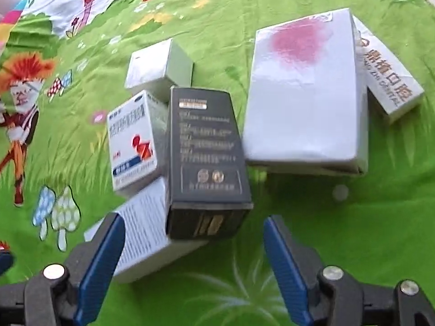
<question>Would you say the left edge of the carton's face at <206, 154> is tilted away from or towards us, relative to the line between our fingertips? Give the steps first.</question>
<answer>Normal (right, down, forward): (0.22, -0.61, -0.76)
Line between the fingertips: (1.00, 0.00, 0.08)
Result: Towards us.</answer>
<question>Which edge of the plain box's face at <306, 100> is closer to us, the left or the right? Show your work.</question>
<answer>Normal (right, down, forward): (-0.61, -0.22, -0.76)
Result: The right edge.</answer>
